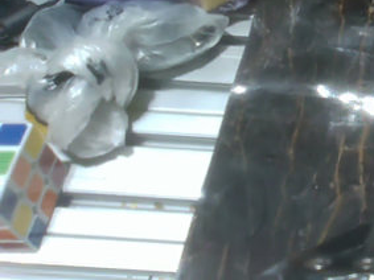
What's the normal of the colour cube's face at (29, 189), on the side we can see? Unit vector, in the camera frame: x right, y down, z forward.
x=0.96, y=0.04, z=-0.29
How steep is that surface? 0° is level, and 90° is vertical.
89°
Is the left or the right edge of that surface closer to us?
left
